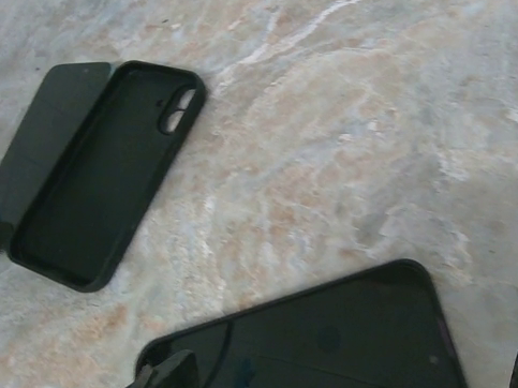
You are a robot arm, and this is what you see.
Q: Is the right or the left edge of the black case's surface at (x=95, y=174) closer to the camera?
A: right
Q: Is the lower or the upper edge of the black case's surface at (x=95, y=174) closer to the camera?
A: lower
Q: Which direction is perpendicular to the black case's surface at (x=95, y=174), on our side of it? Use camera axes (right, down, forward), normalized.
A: (-0.42, -0.41, -0.81)
